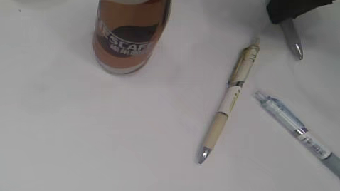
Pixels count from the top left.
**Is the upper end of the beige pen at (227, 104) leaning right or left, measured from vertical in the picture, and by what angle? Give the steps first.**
Ends: upper (256, 38); lower (200, 163)
Result: Right by 24 degrees

